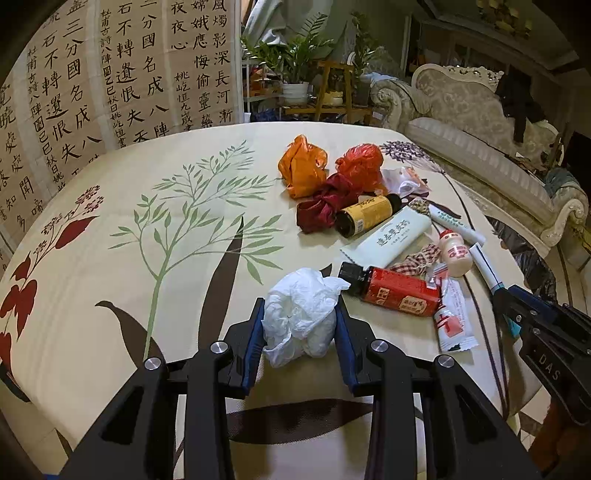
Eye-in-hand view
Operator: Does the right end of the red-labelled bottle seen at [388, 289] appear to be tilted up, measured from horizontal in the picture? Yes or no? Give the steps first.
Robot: Ends: right [438, 305]; left [338, 273]
Result: no
